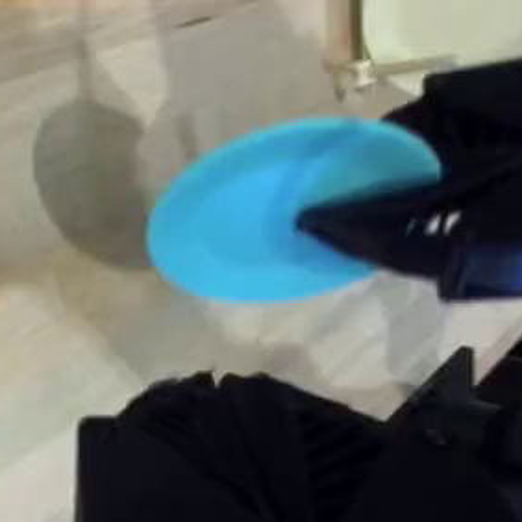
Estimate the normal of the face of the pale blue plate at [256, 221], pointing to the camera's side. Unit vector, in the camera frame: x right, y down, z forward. x=0.18, y=0.77, z=-0.62
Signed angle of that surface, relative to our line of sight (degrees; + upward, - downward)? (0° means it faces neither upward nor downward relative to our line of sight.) -48
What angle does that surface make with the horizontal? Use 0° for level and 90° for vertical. 53 degrees.
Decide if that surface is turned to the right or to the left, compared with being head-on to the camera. Right.
